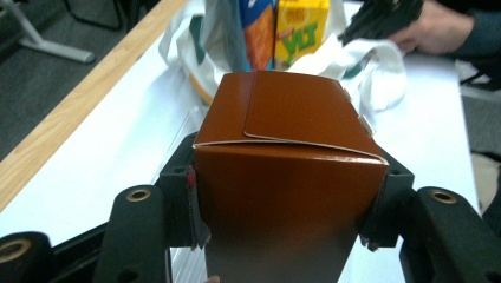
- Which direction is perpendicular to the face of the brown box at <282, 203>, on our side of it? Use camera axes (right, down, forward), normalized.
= x=-0.05, y=0.51, z=-0.86
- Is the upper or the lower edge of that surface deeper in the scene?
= lower
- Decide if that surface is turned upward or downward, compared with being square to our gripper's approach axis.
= down
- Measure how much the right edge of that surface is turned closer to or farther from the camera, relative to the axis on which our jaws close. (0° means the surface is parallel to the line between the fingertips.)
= closer by 3°
